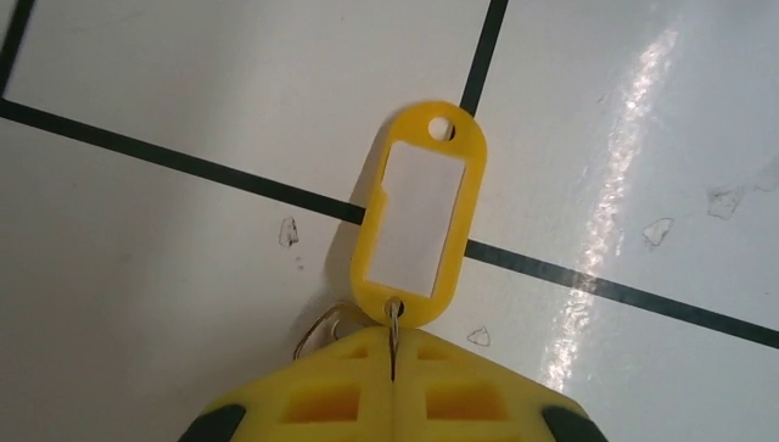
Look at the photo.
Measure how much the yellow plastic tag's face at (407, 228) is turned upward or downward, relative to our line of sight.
Up by 1°.

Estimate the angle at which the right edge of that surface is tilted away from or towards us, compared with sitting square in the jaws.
Away by 4°.

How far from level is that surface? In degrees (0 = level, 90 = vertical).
6°.

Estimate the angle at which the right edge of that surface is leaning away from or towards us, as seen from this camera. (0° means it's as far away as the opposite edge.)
Away by 6°.

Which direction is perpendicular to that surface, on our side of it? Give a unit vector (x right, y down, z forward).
[0.08, -0.03, -1.00]

